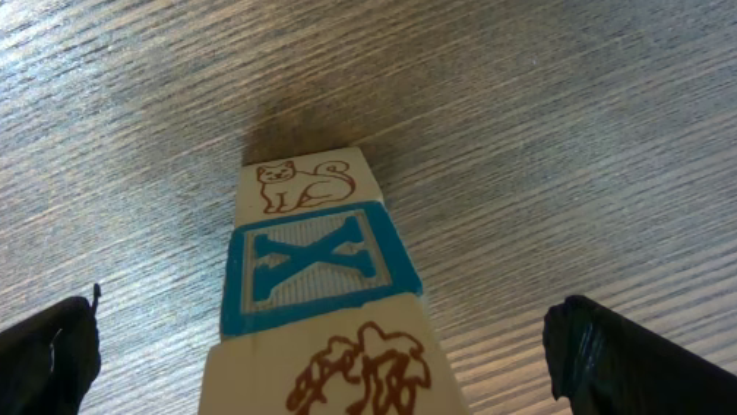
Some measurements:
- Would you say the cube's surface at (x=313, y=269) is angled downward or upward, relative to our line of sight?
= upward
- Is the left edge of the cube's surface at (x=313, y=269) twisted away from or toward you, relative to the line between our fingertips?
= away from me
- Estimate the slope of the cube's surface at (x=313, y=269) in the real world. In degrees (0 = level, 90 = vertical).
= 89°
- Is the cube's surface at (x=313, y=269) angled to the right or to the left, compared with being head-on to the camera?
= to the left
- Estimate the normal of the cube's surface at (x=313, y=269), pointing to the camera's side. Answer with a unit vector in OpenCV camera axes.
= (-0.14, -0.86, -0.49)
